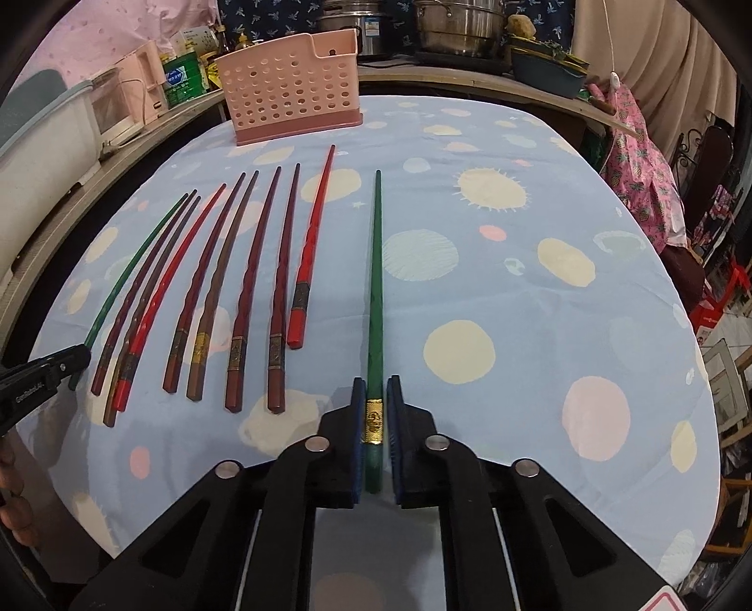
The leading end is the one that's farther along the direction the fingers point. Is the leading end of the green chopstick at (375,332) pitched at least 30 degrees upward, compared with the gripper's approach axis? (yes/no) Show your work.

Ends: upper (378,170); lower (373,493)
Axis, lower to upper (right, down, forward): [0.01, -0.80, 0.60]
Fingers: [0.00, -0.22, 0.98]
Result: yes

